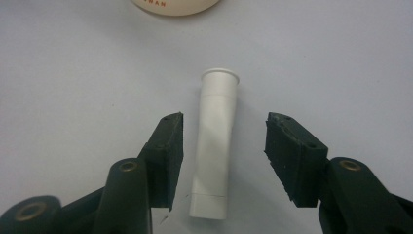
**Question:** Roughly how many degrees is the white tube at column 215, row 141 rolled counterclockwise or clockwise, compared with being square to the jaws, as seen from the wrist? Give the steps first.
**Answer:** Ends: upper column 222, row 69; lower column 207, row 218
Axis, lower to upper (right, down, forward): [0.11, -0.97, 0.21]
Fingers: [-0.01, -0.30, 0.95]
Result: 7 degrees clockwise

